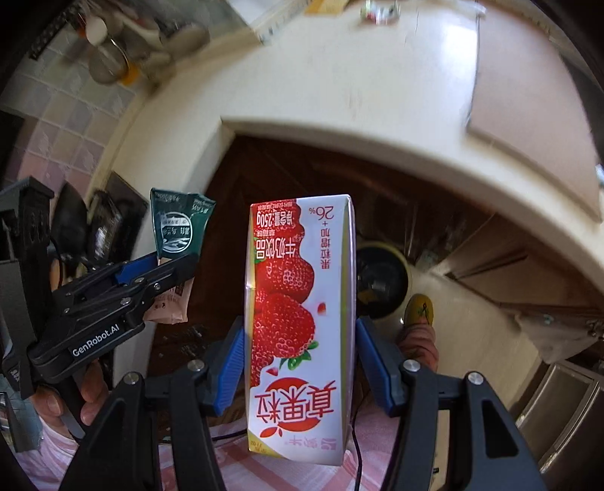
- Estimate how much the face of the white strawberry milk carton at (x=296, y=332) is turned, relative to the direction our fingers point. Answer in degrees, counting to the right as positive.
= -14
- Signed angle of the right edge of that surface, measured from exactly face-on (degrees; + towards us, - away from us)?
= 14
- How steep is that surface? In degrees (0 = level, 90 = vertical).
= 12 degrees
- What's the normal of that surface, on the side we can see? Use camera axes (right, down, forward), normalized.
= [-0.21, -0.26, -0.94]
